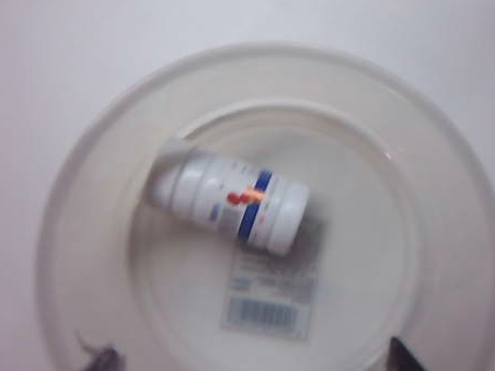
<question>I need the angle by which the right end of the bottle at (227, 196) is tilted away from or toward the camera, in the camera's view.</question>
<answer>toward the camera by 3°</answer>
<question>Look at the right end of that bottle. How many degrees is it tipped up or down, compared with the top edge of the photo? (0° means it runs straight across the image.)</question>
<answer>down by 20°</answer>
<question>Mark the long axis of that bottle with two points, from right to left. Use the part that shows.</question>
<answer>(300, 222) and (151, 168)</answer>
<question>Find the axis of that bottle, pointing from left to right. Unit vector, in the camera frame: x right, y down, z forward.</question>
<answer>[0.94, 0.35, -0.03]</answer>
